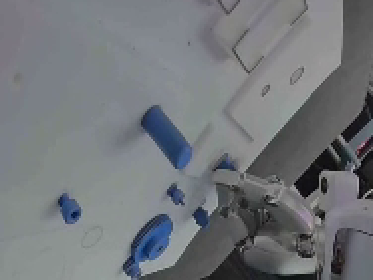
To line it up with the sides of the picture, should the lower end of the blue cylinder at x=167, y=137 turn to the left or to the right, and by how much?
Turn it to the left by 39°.
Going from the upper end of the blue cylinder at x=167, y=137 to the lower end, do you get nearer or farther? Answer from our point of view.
Nearer.
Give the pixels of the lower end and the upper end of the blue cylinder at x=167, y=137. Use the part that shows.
x=186, y=162 and x=146, y=112
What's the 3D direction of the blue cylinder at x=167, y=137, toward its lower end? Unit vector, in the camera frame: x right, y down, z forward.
(0.61, 0.63, -0.48)
